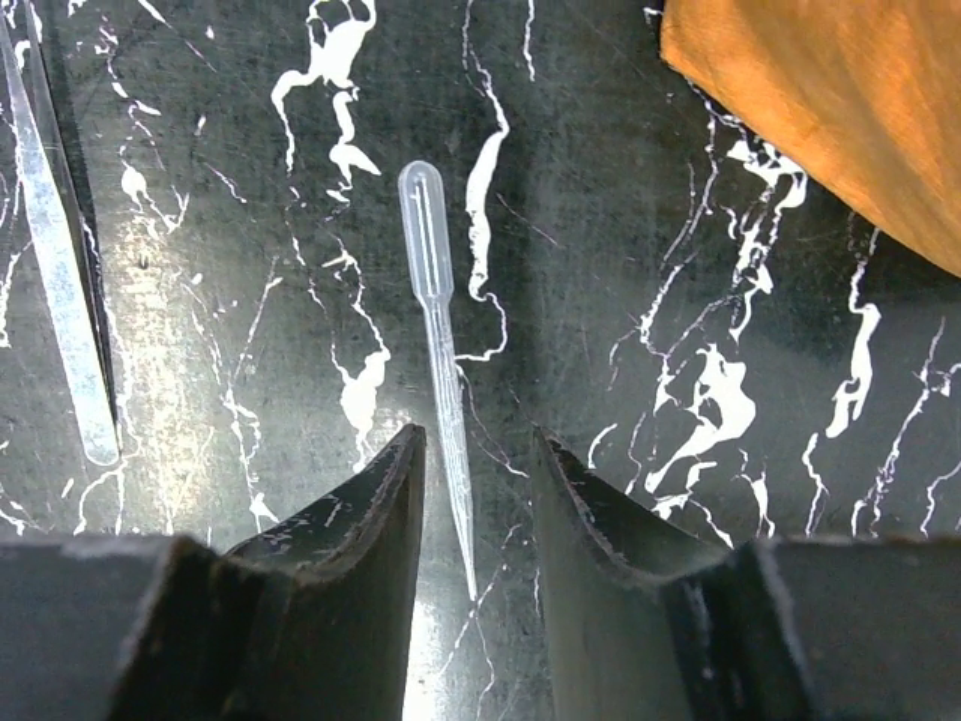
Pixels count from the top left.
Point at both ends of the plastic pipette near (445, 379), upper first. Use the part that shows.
(416, 161) and (474, 599)
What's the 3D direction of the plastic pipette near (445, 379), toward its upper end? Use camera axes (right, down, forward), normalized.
[-0.10, -0.92, -0.39]
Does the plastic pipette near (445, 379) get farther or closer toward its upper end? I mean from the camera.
Closer
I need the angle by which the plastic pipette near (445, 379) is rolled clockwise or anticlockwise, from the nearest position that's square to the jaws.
5 deg anticlockwise
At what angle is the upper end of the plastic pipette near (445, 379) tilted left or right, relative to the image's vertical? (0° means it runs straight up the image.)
8 deg left
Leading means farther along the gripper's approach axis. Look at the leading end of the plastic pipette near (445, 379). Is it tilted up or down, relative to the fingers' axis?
Up
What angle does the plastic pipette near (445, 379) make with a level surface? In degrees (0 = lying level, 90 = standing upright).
2 deg
